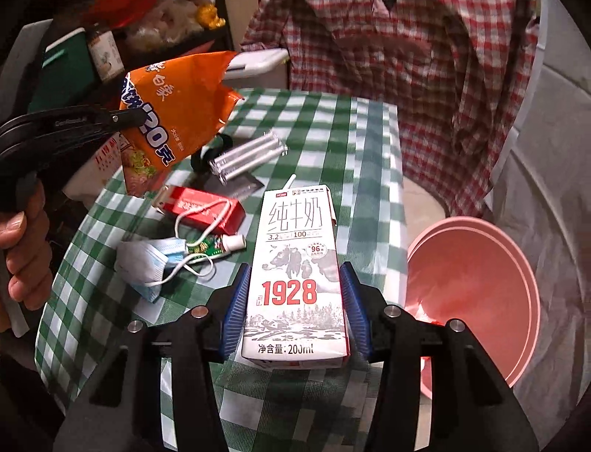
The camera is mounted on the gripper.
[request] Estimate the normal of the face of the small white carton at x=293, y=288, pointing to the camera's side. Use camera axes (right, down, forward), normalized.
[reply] (-0.17, -0.68, -0.71)
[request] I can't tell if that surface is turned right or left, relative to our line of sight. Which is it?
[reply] Left
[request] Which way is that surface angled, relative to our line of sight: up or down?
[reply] Up
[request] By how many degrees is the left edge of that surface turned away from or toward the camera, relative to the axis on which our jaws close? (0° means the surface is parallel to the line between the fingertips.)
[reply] 10 degrees away from the camera
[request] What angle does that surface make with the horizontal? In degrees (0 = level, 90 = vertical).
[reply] 11 degrees
